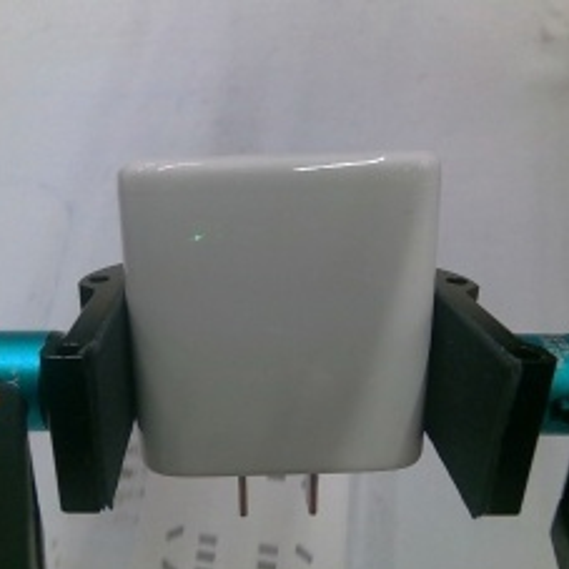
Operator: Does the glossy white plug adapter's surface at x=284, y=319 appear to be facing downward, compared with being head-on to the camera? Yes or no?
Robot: Yes
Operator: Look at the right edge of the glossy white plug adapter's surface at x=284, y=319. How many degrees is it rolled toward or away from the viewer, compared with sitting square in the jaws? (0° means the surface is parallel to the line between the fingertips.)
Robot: Toward by 1 degree
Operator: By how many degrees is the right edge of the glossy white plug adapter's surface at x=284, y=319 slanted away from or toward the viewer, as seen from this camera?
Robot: Away by 5 degrees
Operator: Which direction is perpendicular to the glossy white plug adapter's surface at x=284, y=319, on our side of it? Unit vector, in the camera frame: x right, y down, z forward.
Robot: x=0.08, y=0.23, z=-0.97
